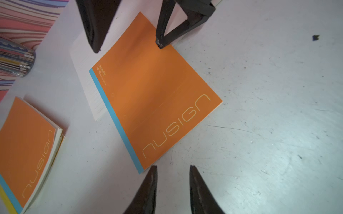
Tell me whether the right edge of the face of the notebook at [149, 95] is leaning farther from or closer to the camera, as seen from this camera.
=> Closer
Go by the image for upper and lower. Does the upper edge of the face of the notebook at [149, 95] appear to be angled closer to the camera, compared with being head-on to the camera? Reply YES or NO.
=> NO
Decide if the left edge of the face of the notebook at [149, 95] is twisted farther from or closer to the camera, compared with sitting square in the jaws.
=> Farther
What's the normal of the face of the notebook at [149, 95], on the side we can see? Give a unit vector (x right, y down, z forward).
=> x=-0.32, y=-0.17, z=-0.93
